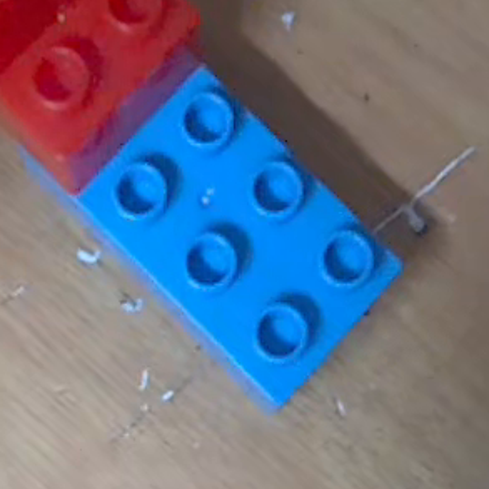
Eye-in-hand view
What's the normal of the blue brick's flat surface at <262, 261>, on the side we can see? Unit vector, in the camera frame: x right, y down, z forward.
[0.14, -0.13, -0.98]

